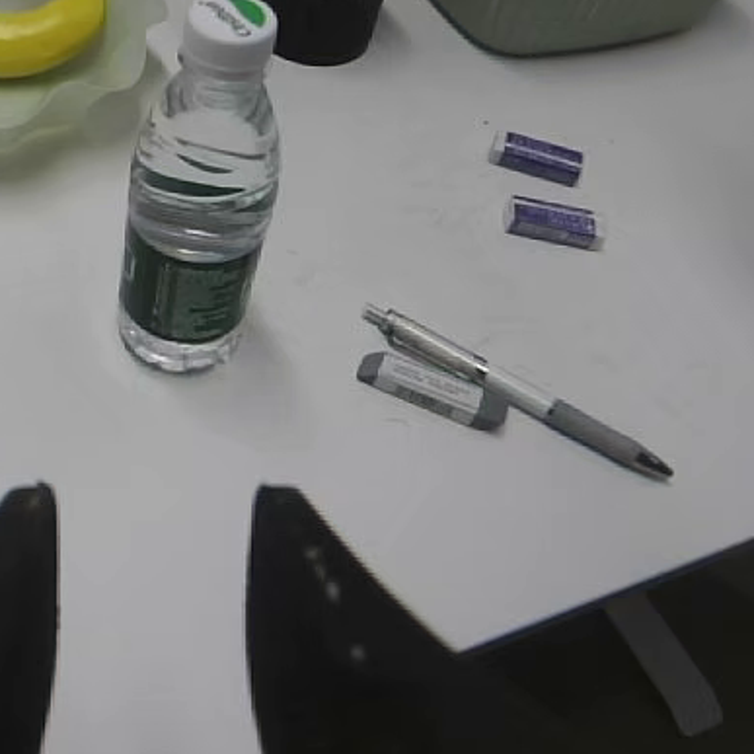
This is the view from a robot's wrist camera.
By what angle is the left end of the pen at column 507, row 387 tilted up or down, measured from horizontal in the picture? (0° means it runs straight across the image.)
up by 28 degrees

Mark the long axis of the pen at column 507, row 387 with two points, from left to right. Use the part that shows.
column 363, row 311 and column 670, row 475

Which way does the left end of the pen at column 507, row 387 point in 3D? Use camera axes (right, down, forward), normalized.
x=-0.87, y=-0.49, z=0.08

